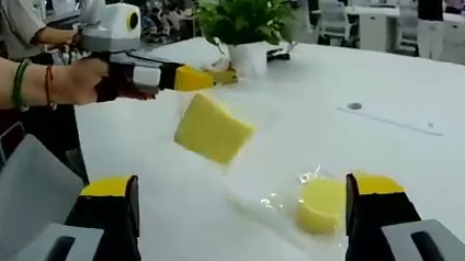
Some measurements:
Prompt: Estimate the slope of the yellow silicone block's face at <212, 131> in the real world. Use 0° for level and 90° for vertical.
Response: 67°

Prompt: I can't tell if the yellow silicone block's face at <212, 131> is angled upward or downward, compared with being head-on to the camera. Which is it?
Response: down

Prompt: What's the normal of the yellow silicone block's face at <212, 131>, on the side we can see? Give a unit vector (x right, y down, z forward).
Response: x=-0.02, y=0.15, z=-0.99

